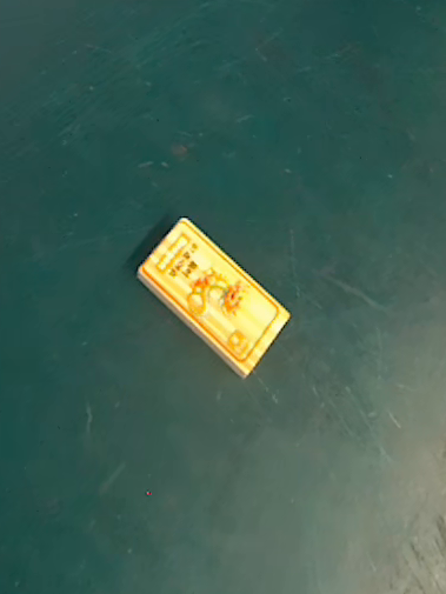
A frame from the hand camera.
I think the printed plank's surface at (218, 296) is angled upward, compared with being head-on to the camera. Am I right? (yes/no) Yes
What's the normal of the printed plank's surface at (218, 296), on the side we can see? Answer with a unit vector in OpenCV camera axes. [0.11, -0.17, -0.98]
